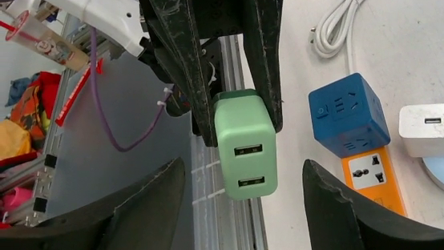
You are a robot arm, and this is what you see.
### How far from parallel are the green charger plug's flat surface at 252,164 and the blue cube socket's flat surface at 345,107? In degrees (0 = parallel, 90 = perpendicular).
68 deg

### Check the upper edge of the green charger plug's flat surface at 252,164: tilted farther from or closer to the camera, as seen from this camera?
closer

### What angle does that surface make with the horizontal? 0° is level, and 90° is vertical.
65 deg

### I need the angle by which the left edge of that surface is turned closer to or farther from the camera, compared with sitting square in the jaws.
8 deg closer

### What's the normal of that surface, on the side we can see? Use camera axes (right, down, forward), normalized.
(0.04, 0.45, -0.89)

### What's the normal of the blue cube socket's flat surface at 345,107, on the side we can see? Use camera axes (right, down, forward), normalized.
(-0.66, -0.38, -0.64)

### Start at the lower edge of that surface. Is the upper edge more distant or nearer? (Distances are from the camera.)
more distant

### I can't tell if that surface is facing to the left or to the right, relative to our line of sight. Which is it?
left

